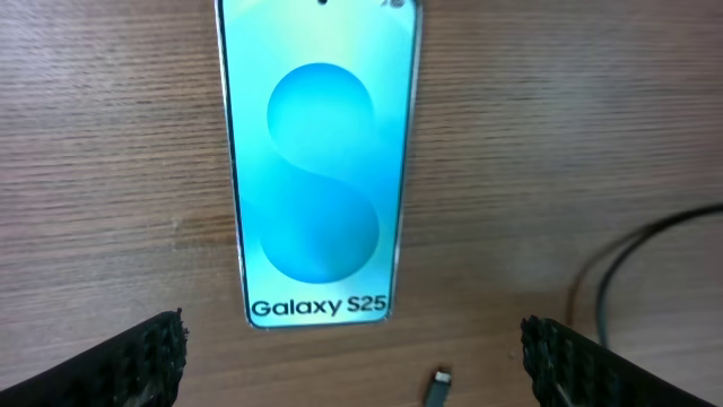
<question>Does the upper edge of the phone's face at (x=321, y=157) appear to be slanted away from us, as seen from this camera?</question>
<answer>Nope.</answer>
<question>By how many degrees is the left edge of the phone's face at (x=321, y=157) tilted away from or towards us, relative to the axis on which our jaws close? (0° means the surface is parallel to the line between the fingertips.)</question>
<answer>10 degrees towards us.</answer>
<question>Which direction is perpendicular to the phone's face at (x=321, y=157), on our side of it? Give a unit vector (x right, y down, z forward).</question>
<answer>[0.17, 0.39, -0.91]</answer>
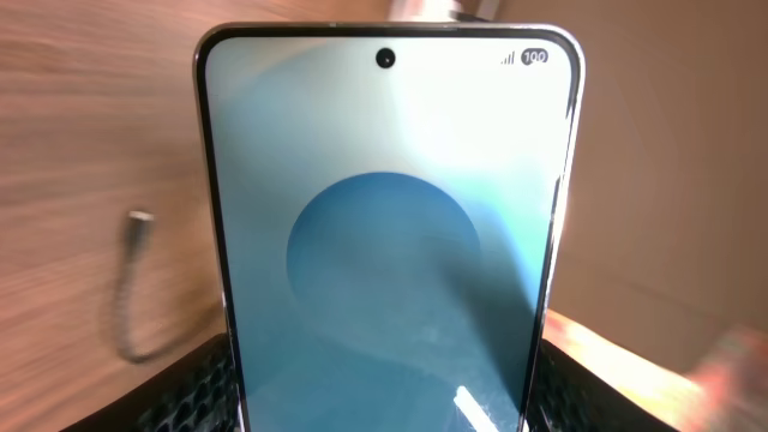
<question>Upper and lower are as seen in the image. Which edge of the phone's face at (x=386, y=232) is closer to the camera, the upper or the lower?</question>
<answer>The upper edge.</answer>
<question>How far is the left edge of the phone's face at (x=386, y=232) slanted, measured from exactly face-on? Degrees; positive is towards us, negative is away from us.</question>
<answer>-1</answer>
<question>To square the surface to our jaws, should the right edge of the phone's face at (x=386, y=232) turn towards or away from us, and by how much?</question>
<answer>Turn it 1 degree away from us.</answer>
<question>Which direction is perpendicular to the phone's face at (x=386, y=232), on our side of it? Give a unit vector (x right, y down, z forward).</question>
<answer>[-0.03, 0.29, -0.96]</answer>
